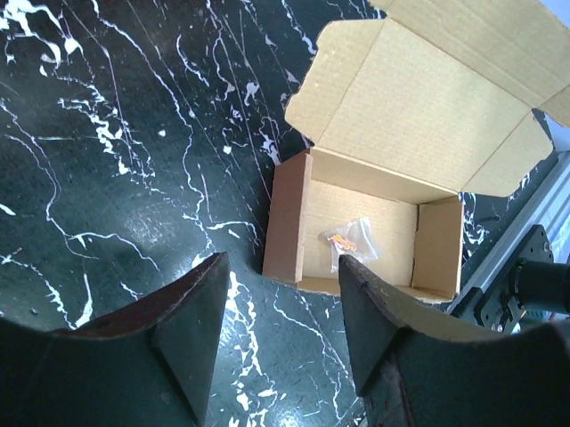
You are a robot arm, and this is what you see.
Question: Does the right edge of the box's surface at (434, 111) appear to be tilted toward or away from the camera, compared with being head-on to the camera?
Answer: Away from the camera.

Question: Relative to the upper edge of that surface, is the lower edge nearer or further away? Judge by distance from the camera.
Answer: Further away.

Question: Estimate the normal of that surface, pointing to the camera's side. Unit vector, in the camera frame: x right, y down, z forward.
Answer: (0.27, 0.67, -0.70)

